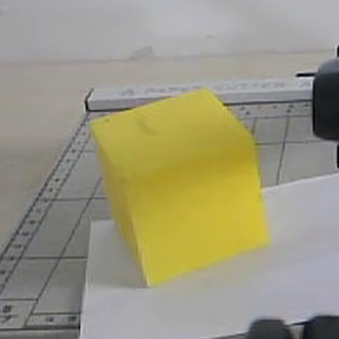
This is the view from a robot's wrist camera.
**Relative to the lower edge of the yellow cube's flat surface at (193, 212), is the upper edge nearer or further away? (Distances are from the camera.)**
nearer

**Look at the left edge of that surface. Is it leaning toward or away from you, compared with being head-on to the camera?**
toward me

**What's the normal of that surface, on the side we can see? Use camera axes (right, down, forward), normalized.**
[0.30, 0.48, -0.83]

